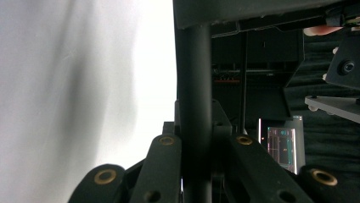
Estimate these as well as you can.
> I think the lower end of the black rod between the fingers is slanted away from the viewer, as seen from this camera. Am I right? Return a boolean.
true
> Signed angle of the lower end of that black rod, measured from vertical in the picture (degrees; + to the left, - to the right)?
-1
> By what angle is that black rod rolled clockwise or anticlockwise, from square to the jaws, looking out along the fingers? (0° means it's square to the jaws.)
3 degrees anticlockwise
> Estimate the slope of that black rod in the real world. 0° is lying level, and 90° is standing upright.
1 degree
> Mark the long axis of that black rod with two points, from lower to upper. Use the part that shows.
(197,202) and (193,26)
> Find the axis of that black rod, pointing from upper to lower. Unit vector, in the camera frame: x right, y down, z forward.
[0.04, 0.96, 0.27]
